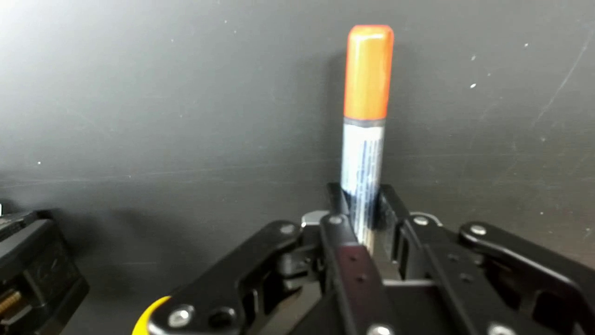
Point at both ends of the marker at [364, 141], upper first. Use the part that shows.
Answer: [371, 25] and [357, 251]
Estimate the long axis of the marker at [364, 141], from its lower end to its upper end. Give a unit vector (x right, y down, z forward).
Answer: [-0.01, -0.94, -0.35]
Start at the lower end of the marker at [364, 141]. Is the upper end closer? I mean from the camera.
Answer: yes
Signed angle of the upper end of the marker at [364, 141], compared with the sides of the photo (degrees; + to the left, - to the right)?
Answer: -4
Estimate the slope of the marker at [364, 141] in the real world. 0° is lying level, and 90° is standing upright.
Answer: 0 deg
